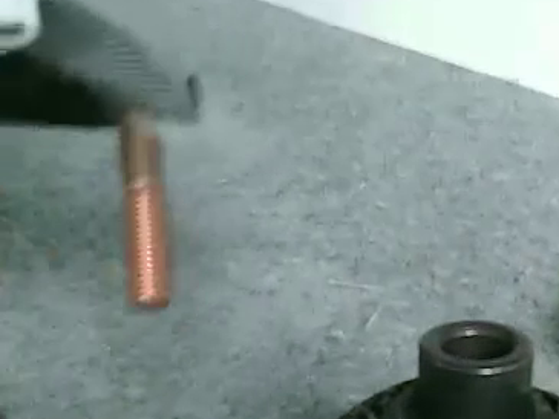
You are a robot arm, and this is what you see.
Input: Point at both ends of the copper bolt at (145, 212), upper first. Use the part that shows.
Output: (136, 113) and (153, 308)
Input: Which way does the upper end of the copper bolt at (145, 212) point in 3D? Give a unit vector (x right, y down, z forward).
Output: (-0.13, -0.87, 0.48)
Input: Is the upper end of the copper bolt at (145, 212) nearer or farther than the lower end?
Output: farther
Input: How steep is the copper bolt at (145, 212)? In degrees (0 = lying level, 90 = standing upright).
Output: 24 degrees
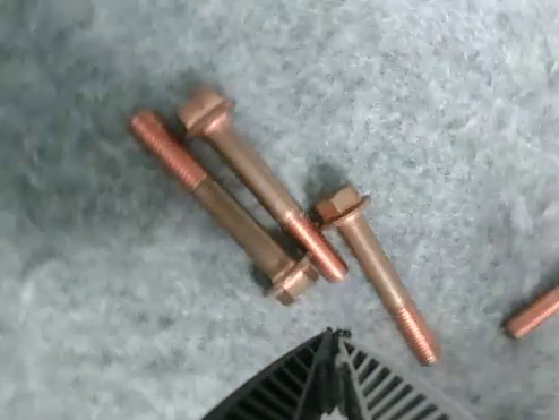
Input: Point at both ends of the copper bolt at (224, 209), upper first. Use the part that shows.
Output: (133, 115) and (303, 292)
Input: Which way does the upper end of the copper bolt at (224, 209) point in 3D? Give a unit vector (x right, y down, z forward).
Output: (-0.68, -0.74, -0.02)
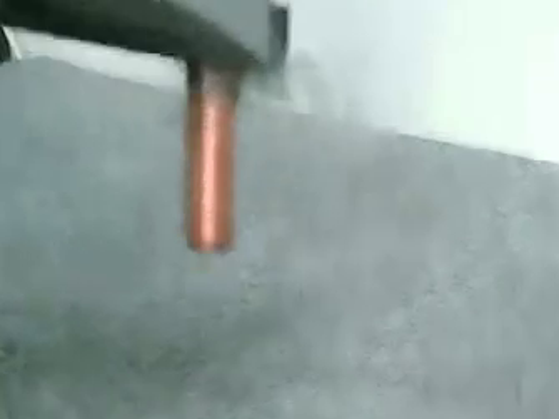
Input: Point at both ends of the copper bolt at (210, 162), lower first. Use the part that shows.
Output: (208, 252) and (212, 68)
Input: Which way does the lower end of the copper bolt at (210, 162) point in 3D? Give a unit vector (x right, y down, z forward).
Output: (-0.07, 0.99, -0.15)
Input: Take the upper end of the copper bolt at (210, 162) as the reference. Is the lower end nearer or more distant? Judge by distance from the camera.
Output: nearer
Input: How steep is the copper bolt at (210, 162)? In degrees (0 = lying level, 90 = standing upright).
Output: 52 degrees
